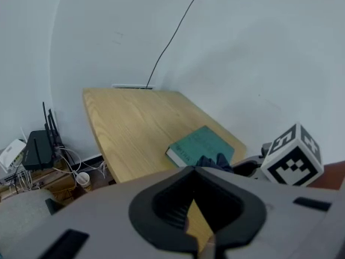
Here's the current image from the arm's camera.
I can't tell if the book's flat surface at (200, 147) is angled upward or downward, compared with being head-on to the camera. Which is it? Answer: Up
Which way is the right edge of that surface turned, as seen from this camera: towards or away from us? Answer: Away
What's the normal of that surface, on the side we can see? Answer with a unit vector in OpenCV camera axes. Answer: x=0.39, y=-0.72, z=-0.58
